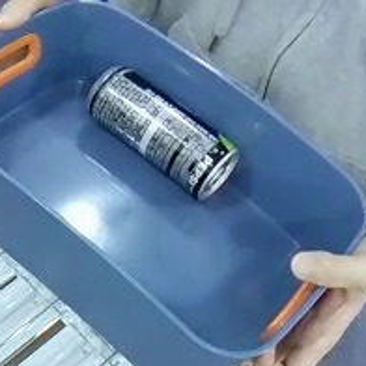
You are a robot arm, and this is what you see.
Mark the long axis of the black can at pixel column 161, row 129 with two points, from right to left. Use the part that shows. column 226, row 179 and column 95, row 82
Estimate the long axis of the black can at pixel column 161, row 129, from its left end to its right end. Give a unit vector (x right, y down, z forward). (0.76, 0.61, -0.25)
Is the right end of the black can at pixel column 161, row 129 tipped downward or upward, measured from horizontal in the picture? down
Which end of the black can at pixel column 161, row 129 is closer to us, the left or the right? right
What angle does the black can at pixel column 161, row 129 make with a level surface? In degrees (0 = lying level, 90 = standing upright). 1 degree
